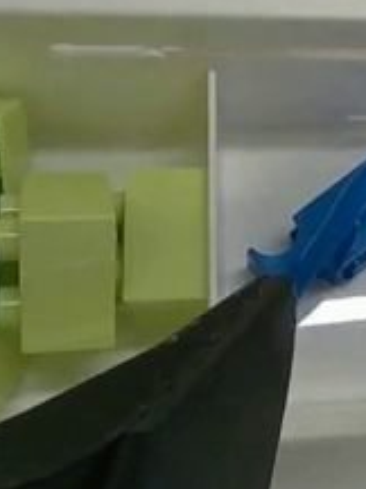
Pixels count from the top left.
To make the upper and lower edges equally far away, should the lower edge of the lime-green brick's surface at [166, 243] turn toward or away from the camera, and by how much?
Turn it 16° away from the camera
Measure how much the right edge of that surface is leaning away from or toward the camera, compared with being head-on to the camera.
9° toward
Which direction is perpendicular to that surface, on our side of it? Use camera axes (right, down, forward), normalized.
x=-0.14, y=-0.28, z=-0.95
